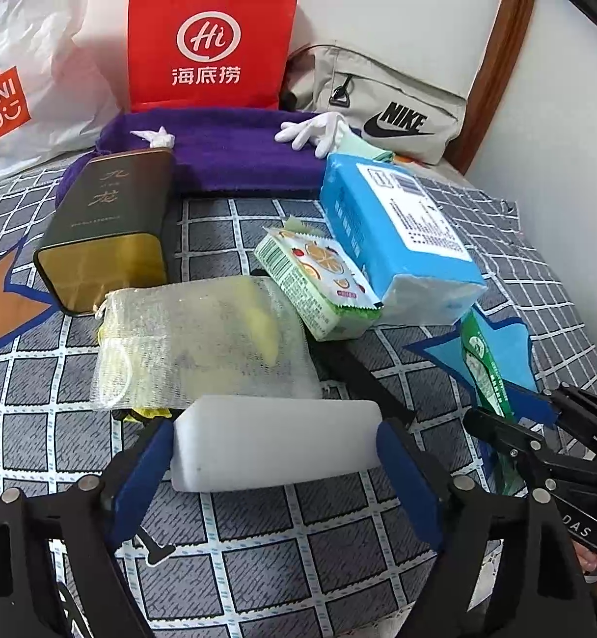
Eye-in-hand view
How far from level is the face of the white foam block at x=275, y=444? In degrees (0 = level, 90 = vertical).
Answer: 17 deg
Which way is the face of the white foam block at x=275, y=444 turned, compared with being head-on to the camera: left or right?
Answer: right
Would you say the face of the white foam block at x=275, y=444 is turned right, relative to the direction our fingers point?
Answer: yep
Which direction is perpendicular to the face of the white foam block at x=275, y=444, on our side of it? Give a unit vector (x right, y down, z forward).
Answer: [0.39, -0.34, -0.85]
